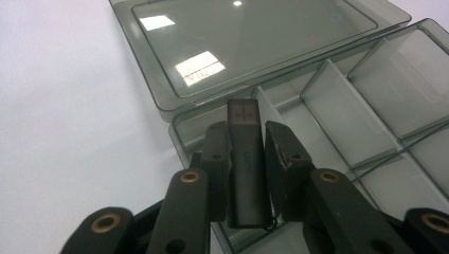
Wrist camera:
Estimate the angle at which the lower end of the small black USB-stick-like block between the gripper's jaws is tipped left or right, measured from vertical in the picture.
3° right
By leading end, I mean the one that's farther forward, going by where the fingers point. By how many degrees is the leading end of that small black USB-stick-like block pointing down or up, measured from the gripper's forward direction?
44° up
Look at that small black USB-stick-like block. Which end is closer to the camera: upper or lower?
the lower end
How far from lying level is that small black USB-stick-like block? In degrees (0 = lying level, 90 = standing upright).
5°
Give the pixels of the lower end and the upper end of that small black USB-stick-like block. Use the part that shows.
(251, 227) and (243, 99)
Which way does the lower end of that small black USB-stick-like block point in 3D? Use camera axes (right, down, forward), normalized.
x=0.01, y=0.88, z=-0.48
